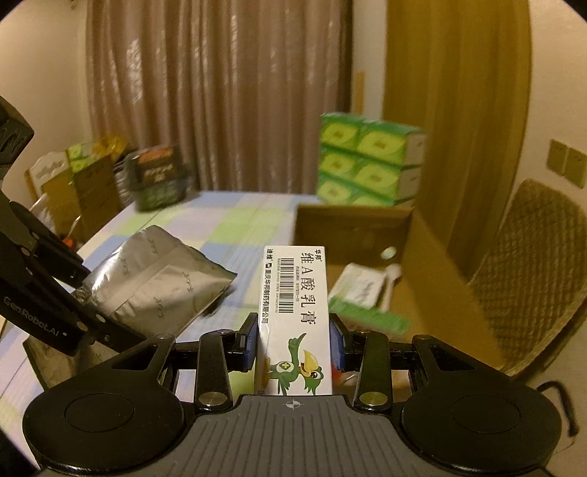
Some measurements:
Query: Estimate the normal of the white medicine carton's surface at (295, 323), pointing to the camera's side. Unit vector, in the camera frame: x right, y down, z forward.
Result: [-0.03, -0.66, -0.75]
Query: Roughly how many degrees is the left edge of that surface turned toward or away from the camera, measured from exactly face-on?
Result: away from the camera by 1°
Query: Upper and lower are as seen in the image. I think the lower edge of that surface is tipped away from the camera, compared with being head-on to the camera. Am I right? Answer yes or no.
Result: no
